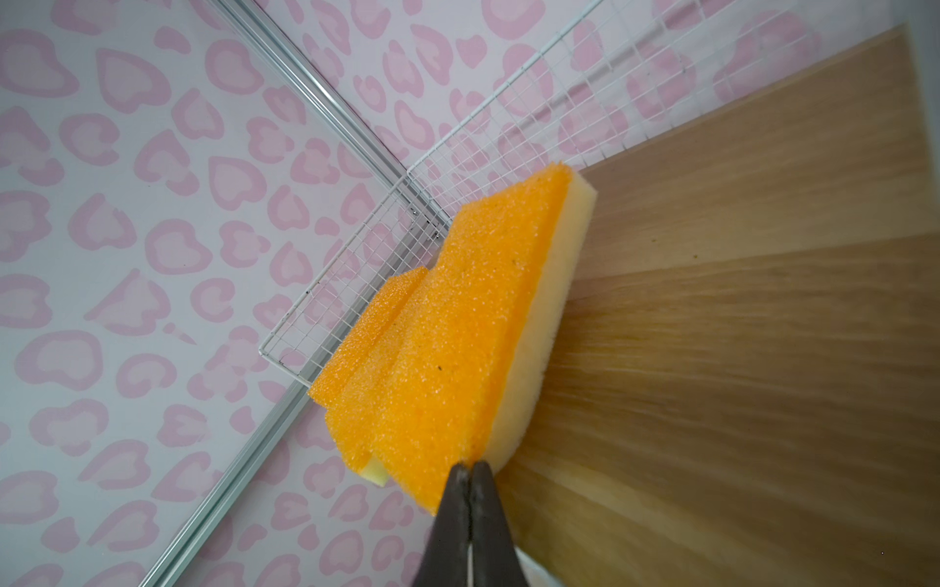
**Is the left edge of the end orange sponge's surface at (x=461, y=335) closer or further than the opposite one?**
Further.

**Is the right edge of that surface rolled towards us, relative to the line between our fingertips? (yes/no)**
Yes.

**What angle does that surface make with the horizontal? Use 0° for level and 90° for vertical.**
14°.

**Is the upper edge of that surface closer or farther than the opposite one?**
Farther.

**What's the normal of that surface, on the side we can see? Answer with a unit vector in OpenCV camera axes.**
x=-0.75, y=-0.42, z=-0.52

